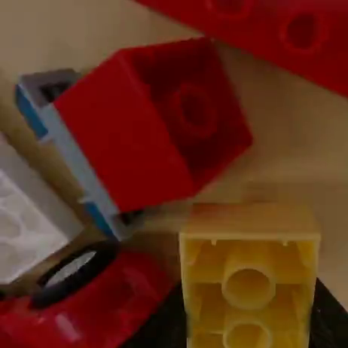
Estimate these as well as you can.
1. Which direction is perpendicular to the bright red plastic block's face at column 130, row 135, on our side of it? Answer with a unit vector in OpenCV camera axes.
x=-0.51, y=0.37, z=-0.78
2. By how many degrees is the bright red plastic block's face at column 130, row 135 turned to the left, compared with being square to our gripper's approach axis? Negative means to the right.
18
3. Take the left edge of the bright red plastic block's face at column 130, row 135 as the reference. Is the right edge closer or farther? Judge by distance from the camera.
Closer
